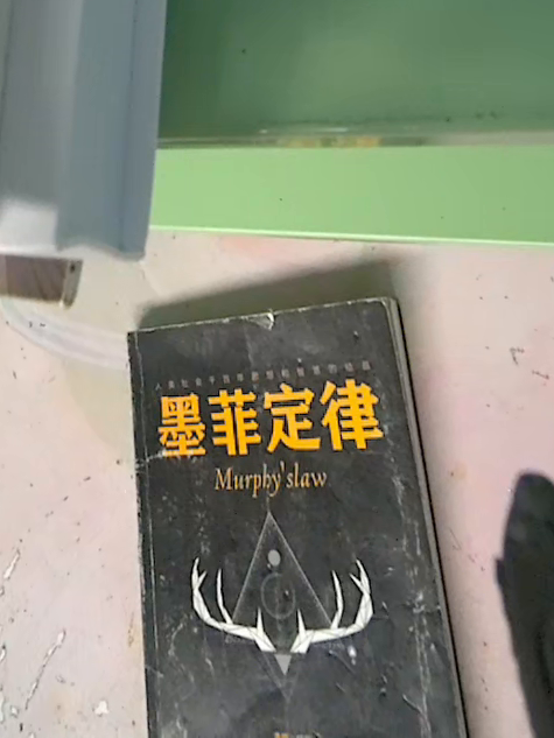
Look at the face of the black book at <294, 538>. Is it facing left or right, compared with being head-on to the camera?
Left.
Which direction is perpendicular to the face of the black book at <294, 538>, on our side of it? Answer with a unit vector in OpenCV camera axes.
x=-0.37, y=0.04, z=-0.93
